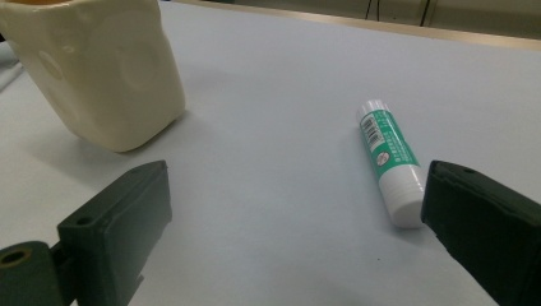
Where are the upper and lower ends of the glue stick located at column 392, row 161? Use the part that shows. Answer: column 371, row 100 and column 415, row 228
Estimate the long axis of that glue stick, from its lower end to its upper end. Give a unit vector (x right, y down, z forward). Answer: [0.06, -0.70, 0.71]
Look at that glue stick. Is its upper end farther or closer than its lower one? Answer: farther
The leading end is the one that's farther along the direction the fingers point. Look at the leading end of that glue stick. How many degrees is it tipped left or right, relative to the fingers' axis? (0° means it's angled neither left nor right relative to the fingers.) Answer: 4° right
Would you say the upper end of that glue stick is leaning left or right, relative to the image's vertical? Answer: left
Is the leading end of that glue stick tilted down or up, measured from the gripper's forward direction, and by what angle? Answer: 27° up
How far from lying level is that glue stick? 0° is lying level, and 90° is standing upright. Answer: 2°
